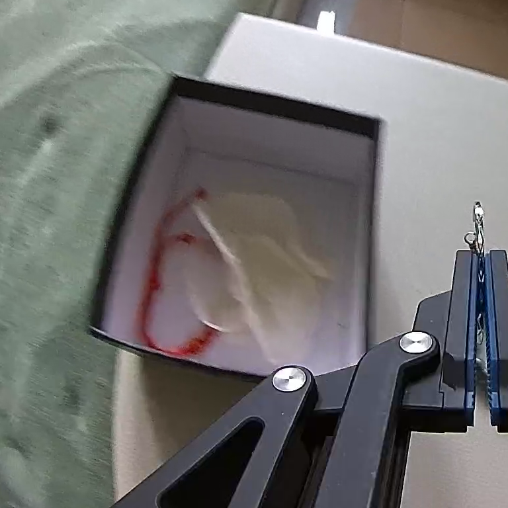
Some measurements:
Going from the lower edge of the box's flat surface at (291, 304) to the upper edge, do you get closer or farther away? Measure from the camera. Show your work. Normal (right, down, forward): (-0.04, -0.33, -0.94)
Result: Farther away.
